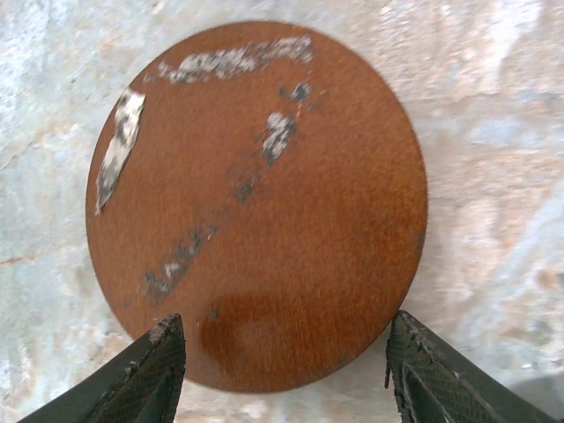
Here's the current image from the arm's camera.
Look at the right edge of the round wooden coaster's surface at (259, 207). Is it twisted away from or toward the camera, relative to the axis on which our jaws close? toward
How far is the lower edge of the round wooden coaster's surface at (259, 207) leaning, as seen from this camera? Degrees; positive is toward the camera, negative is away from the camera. 3
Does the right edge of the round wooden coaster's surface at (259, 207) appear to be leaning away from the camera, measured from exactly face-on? no
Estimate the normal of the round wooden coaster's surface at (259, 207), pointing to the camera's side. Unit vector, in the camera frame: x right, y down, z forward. (-0.29, -0.04, -0.96)
